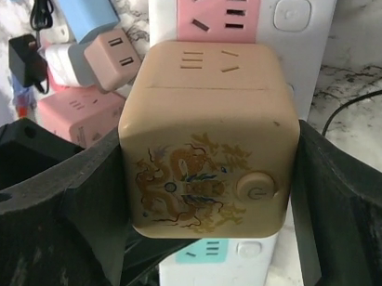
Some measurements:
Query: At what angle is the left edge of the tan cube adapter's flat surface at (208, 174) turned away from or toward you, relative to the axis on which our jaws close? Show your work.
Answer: Normal (right, down, forward): x=-0.05, y=0.58, z=-0.82
Line between the fingertips: x=0.99, y=0.00, z=-0.13
Result: 3° toward me
